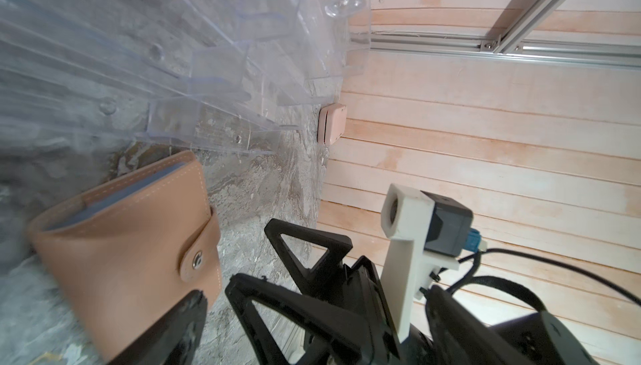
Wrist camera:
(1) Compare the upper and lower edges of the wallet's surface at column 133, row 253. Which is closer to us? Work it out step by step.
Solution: Normal (right, down, forward): (0.94, 0.22, -0.24)
Result: The upper edge
